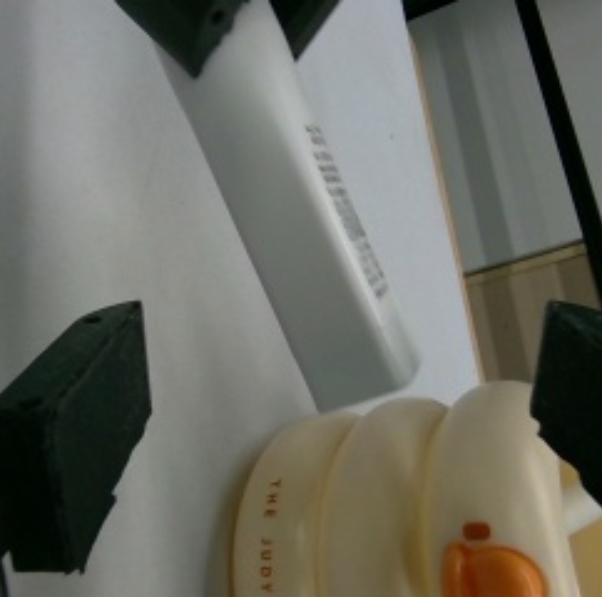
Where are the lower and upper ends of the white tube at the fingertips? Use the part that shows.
(375, 396) and (209, 21)

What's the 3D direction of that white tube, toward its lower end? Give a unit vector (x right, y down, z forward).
(0.40, 0.91, 0.04)

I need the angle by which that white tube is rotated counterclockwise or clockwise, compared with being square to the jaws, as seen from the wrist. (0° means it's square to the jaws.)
Counterclockwise by 25°

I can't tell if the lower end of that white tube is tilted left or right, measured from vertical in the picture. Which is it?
Right

